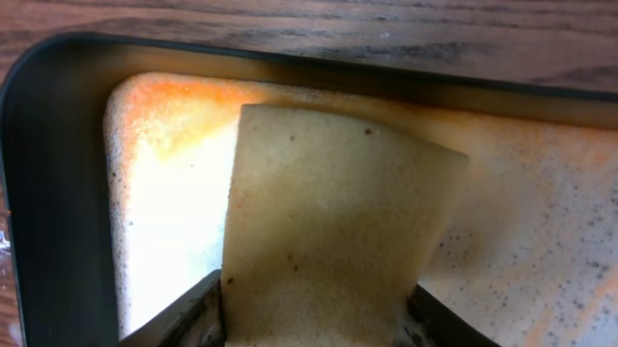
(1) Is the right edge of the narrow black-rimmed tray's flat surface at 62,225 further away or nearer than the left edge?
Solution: Further away.
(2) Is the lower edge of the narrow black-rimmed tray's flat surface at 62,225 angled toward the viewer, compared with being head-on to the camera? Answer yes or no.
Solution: No.
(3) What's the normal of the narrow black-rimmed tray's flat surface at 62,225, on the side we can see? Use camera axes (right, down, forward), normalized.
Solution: (0.96, 0.17, -0.20)
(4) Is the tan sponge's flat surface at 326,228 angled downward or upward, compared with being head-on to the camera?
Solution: Down.
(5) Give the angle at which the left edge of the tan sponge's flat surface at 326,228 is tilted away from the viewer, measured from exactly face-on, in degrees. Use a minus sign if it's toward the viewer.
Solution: 1
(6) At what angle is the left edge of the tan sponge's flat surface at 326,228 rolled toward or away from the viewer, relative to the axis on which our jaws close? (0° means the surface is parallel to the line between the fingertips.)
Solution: 4° away.
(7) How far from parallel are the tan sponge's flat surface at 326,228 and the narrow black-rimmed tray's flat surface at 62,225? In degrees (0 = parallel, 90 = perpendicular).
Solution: 80°.
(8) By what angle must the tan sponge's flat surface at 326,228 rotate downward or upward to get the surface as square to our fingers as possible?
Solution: Turn it 16° down.
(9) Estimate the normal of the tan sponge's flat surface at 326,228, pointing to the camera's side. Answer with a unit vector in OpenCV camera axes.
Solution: (-0.06, 0.16, -0.99)
